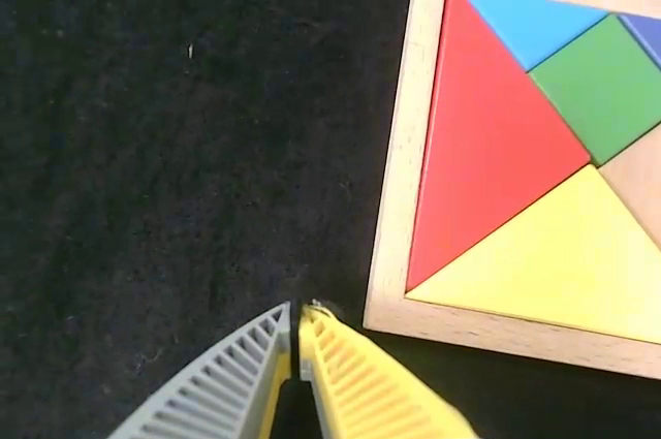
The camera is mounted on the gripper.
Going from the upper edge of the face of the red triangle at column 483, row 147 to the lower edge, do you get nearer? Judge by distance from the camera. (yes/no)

Yes

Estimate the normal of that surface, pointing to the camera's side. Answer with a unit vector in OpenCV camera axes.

[0.03, -0.17, -0.99]

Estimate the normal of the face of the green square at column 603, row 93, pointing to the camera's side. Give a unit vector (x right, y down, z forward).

[-0.01, -0.16, -0.99]

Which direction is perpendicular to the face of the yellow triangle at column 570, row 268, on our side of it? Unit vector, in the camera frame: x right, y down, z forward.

[0.02, -0.15, -0.99]

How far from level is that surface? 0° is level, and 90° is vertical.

0 degrees

